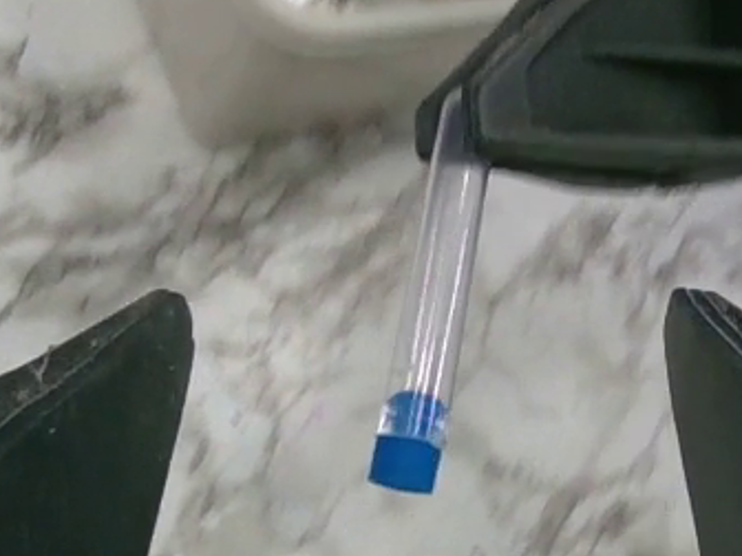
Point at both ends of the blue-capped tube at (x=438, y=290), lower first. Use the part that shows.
(x=405, y=492) and (x=469, y=96)

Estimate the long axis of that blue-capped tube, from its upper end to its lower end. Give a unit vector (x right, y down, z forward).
[-0.18, 0.91, -0.37]

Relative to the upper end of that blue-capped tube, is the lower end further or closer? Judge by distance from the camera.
closer

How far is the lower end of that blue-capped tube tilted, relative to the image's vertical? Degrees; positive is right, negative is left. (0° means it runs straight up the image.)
-9

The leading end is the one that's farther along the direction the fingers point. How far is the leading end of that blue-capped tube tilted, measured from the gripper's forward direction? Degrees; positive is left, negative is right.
-8

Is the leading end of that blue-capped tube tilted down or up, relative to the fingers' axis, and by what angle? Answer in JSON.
{"direction": "up", "degrees": 12}

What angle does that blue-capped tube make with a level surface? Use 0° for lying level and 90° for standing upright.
5°

